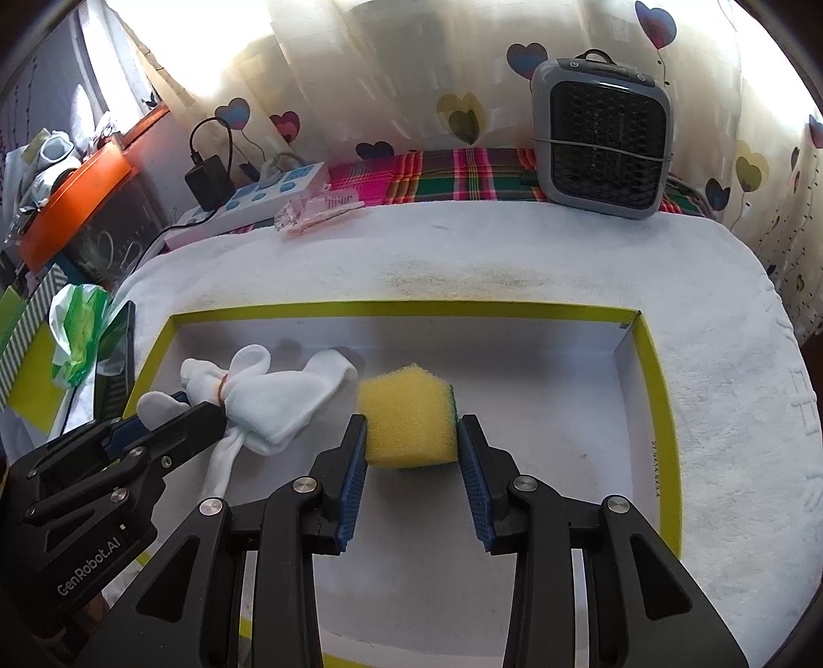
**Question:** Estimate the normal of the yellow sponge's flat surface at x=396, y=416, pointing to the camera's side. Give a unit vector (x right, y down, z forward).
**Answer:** (-0.38, -0.57, -0.73)

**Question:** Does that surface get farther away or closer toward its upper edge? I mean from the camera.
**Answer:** Farther away.

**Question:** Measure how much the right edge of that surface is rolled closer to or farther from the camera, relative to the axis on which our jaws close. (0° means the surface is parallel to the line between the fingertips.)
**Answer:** 23 deg closer to the camera.

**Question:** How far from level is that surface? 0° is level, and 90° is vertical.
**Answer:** 13 deg.

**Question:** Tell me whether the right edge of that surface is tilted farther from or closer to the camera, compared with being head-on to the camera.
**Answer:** Closer to the camera.

